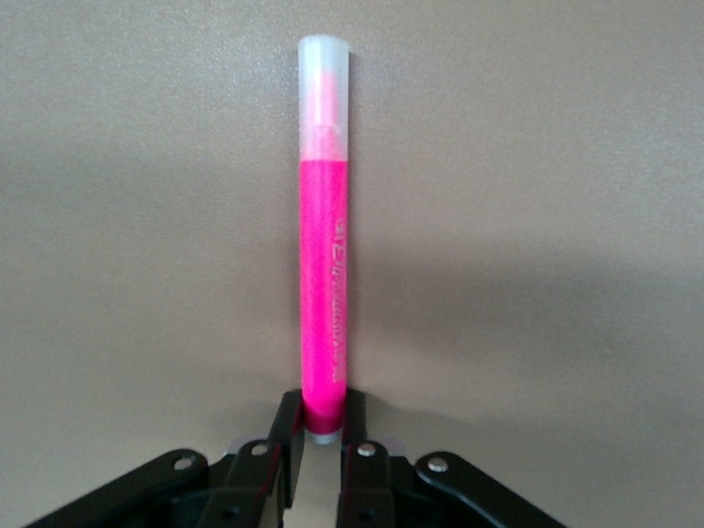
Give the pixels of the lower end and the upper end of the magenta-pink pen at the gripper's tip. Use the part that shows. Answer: 322,442 and 324,36
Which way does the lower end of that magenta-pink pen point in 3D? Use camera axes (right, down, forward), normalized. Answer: x=-0.02, y=0.99, z=0.17
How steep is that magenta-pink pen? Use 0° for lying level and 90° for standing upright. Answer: 1 deg.
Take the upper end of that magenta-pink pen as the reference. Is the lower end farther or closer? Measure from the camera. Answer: Farther.
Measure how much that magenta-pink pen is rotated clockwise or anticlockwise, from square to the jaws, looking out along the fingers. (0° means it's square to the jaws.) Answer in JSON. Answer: {"direction": "clockwise", "degrees": 2}
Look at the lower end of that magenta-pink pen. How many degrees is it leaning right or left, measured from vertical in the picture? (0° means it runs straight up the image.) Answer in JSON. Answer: {"direction": "none", "degrees": 0}
